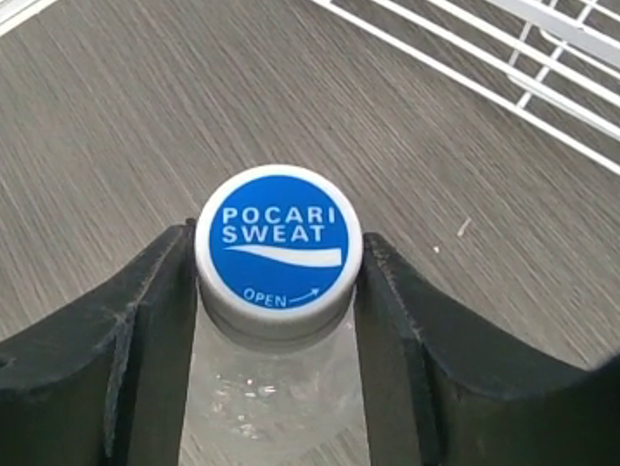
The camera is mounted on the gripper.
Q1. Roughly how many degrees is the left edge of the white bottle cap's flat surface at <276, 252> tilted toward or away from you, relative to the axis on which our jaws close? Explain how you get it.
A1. Normal (right, down, forward): [0.08, -0.42, -0.91]
Line between the fingertips: [1.00, 0.01, 0.03]
Result: 3° toward me

